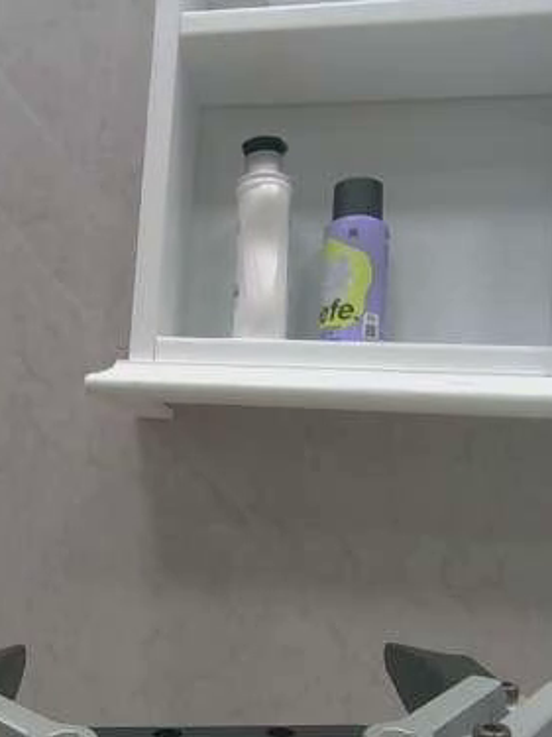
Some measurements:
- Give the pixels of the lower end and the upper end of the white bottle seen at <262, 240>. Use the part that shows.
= <261, 337> and <263, 136>
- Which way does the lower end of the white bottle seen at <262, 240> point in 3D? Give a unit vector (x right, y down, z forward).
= (0.00, 0.98, -0.19)
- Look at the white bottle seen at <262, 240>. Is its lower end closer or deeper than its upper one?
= closer
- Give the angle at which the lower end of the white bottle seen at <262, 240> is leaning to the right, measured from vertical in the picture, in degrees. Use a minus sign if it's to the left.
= -1
